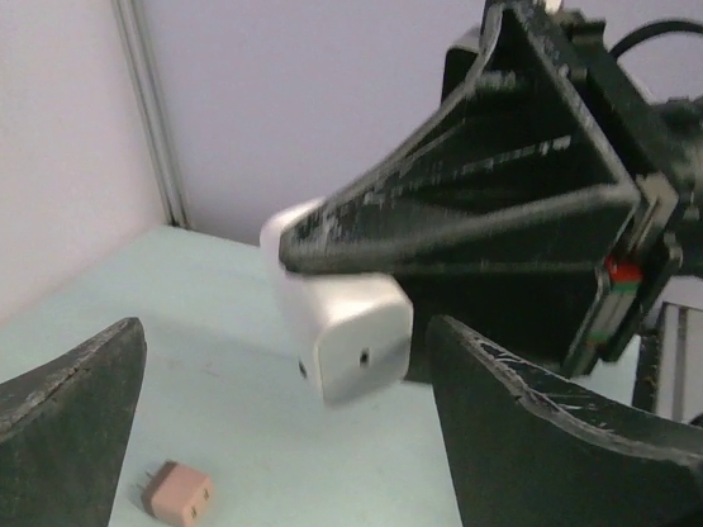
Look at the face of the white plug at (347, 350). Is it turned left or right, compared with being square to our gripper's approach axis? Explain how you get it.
Normal (right, down, forward): x=0.39, y=0.63, z=-0.67
Fingers: x=-0.07, y=-0.77, z=0.63
Result: right

